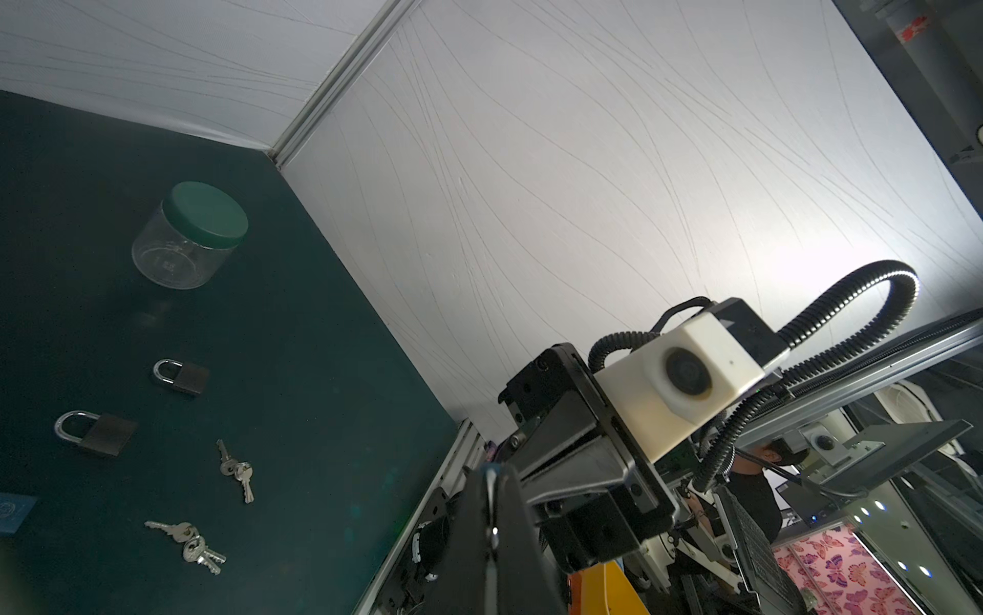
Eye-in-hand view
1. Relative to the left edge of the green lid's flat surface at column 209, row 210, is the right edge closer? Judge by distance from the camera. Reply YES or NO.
NO
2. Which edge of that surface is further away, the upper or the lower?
The upper edge.
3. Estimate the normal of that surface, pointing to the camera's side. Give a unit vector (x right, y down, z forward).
x=0.78, y=-0.52, z=-0.34
